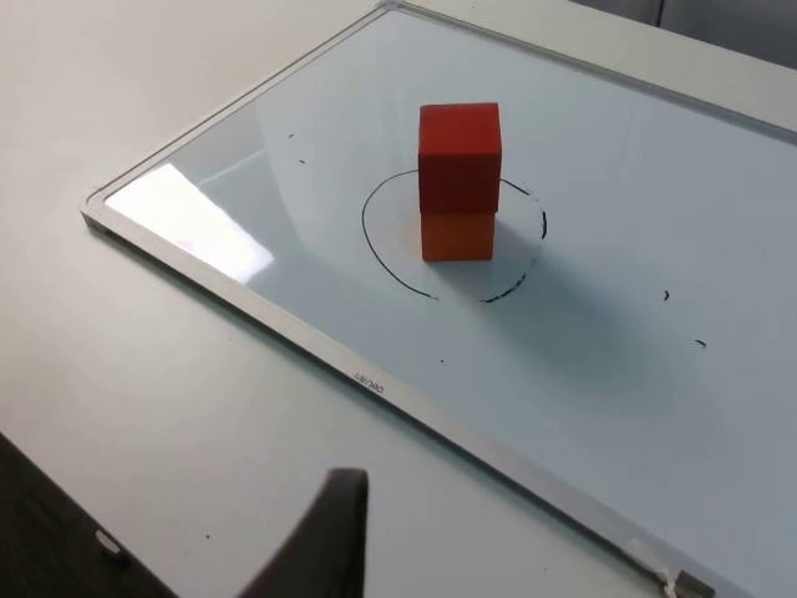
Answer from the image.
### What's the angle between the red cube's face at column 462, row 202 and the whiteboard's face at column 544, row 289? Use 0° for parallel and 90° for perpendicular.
86°

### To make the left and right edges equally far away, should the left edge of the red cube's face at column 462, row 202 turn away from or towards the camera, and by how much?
turn it towards the camera by 2°

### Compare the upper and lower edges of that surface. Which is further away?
the lower edge

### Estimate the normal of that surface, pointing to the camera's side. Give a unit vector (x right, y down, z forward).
(-0.07, 0.79, -0.61)

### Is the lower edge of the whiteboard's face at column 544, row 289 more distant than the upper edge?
no

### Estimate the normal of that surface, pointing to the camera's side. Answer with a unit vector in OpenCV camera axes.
(-0.05, -0.67, -0.74)

